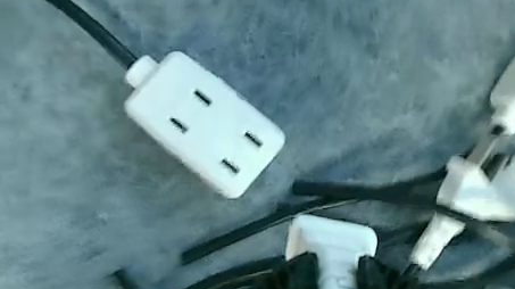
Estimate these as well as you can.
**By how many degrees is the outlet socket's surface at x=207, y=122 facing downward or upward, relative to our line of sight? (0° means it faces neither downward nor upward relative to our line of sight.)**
6° up.

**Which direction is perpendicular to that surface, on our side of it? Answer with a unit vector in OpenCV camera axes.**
[-0.01, -0.07, -1.00]

